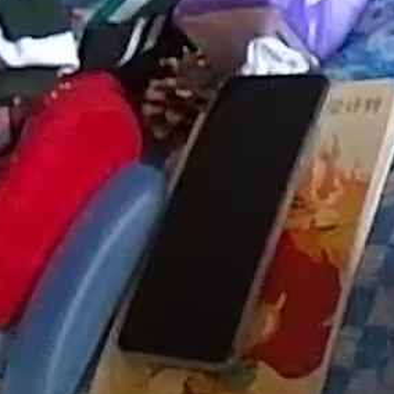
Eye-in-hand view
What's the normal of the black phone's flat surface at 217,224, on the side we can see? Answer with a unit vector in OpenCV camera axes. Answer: x=-0.51, y=-0.55, z=-0.66
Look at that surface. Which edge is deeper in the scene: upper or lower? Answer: upper
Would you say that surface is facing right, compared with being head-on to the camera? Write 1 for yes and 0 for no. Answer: 0
